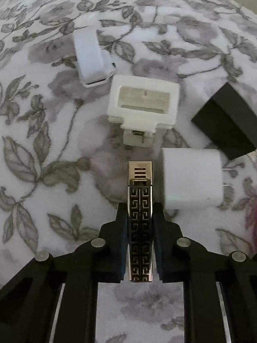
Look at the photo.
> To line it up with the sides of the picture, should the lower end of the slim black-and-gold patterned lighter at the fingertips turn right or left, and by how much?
0°.
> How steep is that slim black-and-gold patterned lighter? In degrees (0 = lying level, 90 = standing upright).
3°.
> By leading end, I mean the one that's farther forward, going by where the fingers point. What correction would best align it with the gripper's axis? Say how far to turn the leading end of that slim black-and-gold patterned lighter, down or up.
Turn it down by 65°.
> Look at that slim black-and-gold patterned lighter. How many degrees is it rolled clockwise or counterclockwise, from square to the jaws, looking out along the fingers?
0°.
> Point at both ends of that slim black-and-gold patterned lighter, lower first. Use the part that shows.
(139, 282) and (140, 161)
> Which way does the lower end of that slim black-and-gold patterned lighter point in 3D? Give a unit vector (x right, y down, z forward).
[-0.01, 0.99, -0.11]
